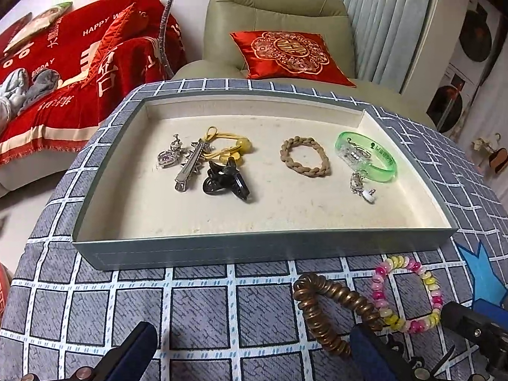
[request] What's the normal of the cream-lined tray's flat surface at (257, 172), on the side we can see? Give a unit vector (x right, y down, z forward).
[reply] x=0.10, y=-0.72, z=-0.69
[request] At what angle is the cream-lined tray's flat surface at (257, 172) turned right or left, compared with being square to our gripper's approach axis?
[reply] Right by 7 degrees
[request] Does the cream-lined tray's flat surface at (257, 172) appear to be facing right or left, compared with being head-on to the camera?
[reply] Right
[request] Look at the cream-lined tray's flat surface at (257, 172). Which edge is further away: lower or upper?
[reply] The upper edge
